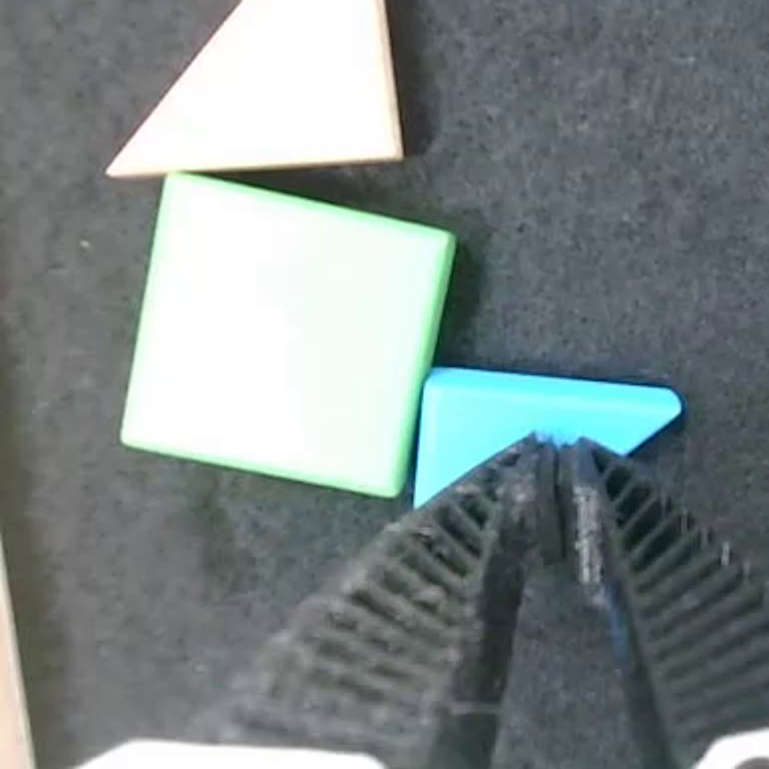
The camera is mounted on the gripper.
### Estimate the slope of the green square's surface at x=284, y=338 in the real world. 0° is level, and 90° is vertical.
0 degrees.

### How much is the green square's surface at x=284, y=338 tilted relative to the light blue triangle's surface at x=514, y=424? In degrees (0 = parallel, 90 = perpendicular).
5 degrees.

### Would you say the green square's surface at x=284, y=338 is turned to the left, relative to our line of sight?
Yes.

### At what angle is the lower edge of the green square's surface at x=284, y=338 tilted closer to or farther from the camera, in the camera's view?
6 degrees farther.

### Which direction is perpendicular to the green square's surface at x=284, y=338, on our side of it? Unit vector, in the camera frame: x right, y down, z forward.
(-0.23, 0.14, -0.96)

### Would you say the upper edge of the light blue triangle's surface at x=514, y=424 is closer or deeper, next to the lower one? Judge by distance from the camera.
Closer.

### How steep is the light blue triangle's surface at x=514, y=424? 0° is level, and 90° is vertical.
5 degrees.

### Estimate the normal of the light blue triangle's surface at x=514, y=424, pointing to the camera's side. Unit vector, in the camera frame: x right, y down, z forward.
(-0.17, 0.21, -0.96)

